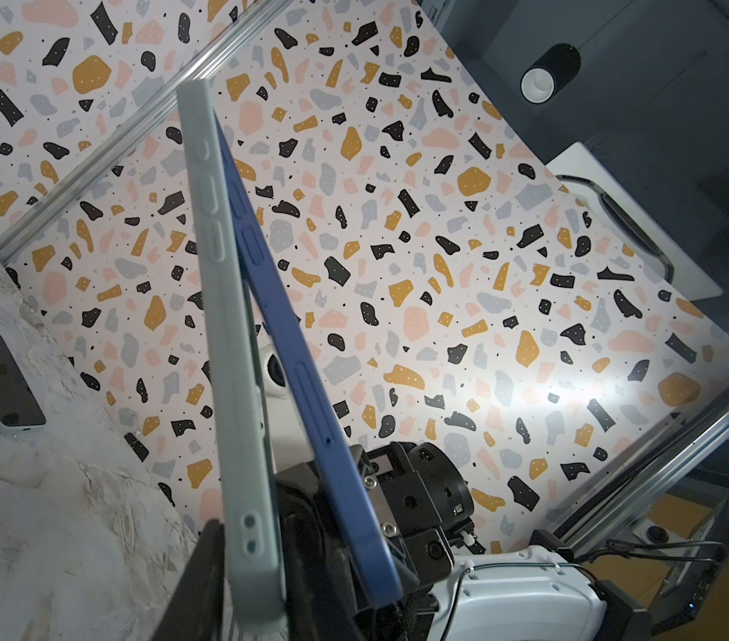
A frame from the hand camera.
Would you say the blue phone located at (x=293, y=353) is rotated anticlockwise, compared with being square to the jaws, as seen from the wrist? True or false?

True.

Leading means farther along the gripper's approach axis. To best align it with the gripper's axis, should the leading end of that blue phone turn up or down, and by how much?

Turn it down by 49 degrees.

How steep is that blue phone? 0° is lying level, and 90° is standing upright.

18 degrees.

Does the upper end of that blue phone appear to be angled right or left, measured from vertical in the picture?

Left.

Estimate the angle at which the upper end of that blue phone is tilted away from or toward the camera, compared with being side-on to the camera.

Away by 13 degrees.

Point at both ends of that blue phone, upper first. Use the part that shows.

(x=209, y=127) and (x=387, y=604)

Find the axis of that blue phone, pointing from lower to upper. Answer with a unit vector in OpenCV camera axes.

x=-0.40, y=-0.90, z=0.16

